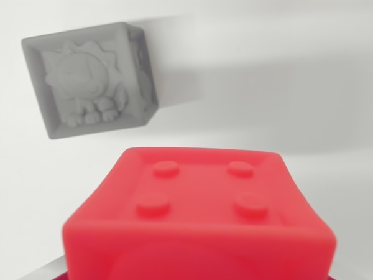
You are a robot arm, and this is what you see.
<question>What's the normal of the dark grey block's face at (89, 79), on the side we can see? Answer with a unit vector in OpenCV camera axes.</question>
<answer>[-0.09, 0.22, -0.97]</answer>
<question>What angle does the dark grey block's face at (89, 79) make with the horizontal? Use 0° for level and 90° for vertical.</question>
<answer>3°</answer>
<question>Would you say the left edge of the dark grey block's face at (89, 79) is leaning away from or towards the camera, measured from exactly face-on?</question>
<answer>Away</answer>
